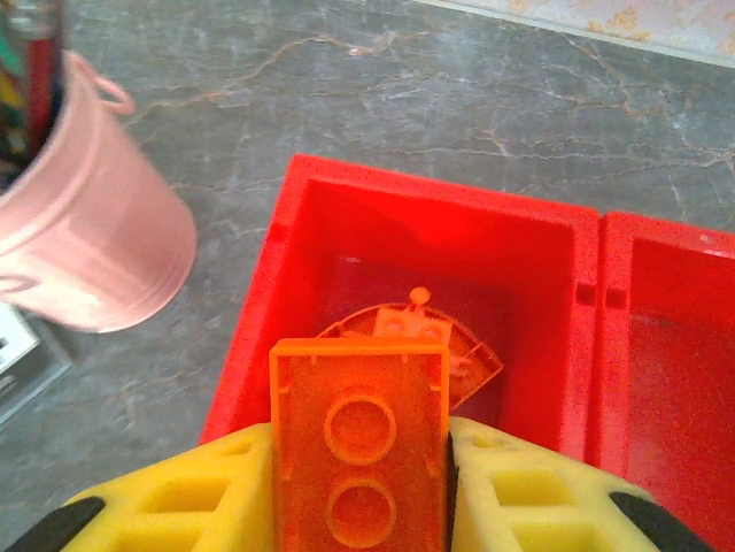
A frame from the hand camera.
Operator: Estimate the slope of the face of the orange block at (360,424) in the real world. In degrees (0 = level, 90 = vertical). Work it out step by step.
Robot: Normal (right, down, forward): [0.01, 0.02, -1.00]
Up: [-0.01, -0.34, -0.94]
Result: 21°
